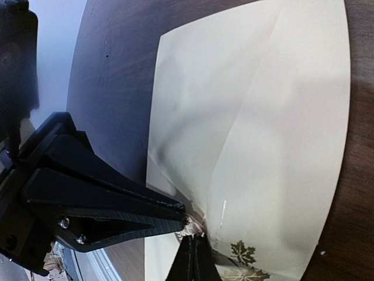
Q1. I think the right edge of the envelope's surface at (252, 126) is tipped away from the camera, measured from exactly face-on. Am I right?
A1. No

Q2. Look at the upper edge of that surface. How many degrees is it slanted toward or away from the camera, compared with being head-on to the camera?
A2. 5° away from the camera

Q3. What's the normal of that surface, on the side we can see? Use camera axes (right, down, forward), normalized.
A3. [-0.75, -0.02, -0.66]

